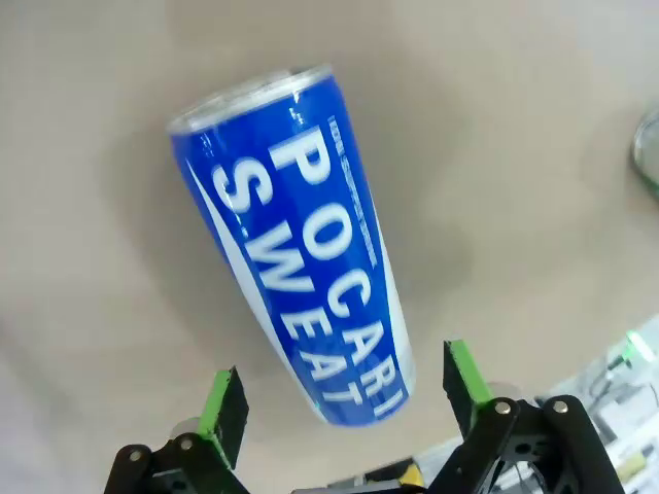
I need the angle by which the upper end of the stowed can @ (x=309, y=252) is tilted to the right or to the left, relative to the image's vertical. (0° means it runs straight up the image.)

23 degrees left

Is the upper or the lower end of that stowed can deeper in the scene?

lower

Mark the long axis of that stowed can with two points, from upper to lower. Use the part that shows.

(x=239, y=85) and (x=381, y=418)

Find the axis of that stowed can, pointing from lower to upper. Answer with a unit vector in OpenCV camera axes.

[-0.32, -0.82, -0.48]

